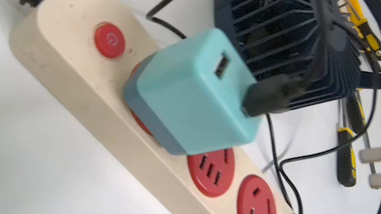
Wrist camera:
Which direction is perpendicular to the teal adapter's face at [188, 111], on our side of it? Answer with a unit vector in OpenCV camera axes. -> [-0.38, 0.64, -0.67]
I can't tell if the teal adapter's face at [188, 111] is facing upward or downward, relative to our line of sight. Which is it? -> Downward
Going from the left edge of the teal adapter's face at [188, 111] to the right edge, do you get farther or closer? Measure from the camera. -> Closer
